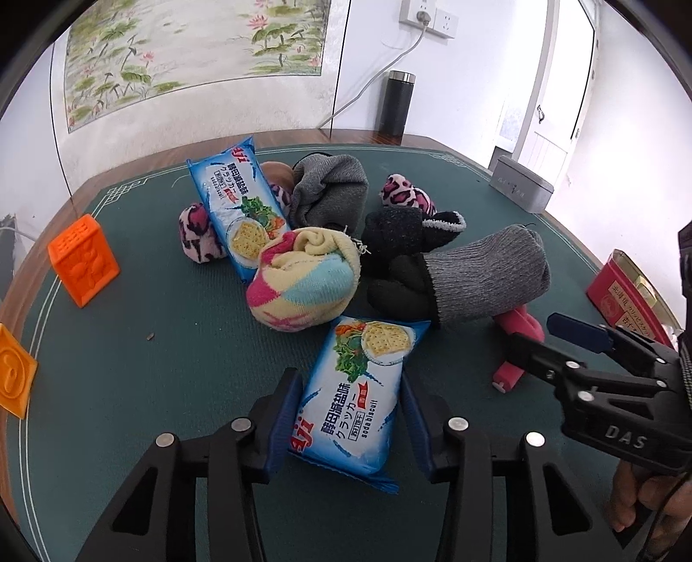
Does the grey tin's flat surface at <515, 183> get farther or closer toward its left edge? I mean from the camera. Farther.
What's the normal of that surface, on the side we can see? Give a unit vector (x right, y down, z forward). x=-0.90, y=0.21, z=-0.38
